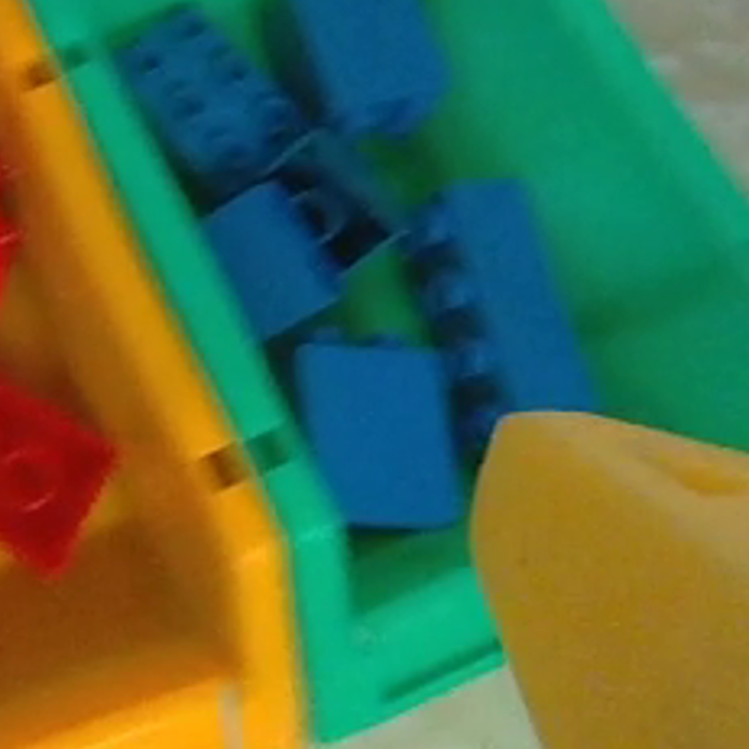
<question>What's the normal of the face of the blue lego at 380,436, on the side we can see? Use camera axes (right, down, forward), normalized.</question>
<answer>[0.35, -0.17, -0.92]</answer>
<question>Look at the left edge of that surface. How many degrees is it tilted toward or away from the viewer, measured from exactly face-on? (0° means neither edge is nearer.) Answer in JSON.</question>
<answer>{"direction": "toward", "degrees": 21}</answer>
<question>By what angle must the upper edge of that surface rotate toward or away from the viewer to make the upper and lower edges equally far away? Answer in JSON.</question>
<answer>{"turn": "toward", "degrees": 8}</answer>
